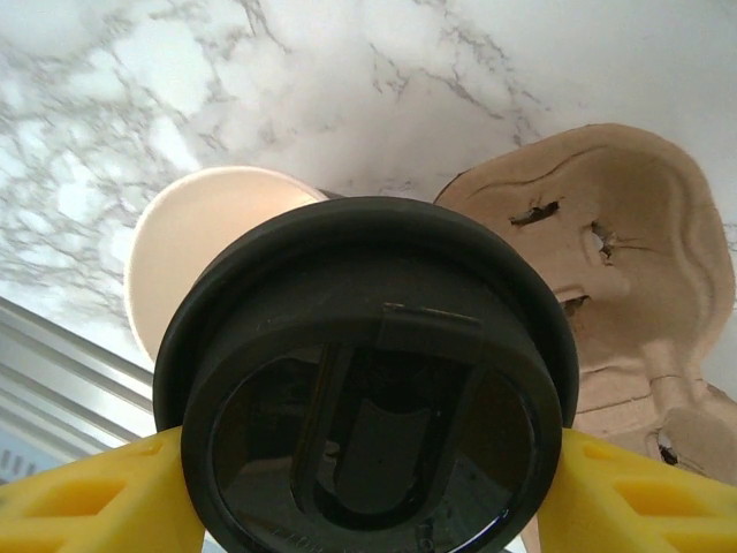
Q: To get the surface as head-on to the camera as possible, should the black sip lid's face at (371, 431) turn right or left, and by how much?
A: turn it 4 degrees left
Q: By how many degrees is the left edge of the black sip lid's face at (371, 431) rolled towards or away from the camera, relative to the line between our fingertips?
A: 3 degrees towards
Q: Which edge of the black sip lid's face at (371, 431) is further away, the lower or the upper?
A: lower
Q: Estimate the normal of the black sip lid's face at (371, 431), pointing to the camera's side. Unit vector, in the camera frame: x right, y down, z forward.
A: x=0.04, y=0.35, z=-0.94
